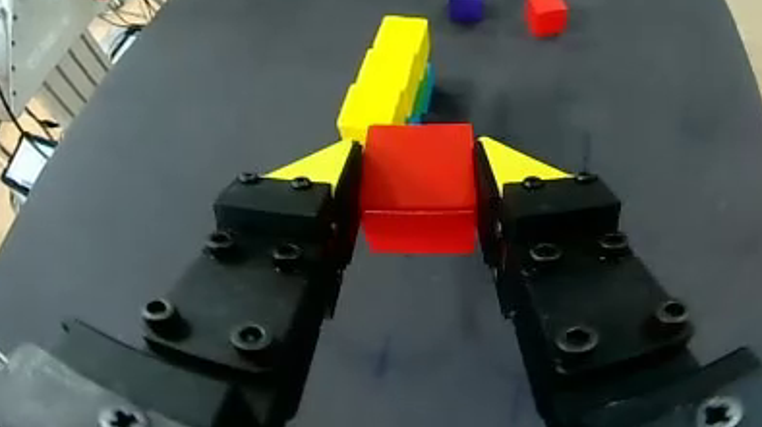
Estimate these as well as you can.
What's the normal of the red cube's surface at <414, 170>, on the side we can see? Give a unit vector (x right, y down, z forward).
(-0.11, -0.47, -0.88)
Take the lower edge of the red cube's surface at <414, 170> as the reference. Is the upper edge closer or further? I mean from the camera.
Further
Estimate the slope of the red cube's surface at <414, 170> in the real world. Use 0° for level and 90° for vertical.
9 degrees
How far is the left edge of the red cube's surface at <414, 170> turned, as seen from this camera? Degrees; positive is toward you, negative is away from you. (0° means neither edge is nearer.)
-3
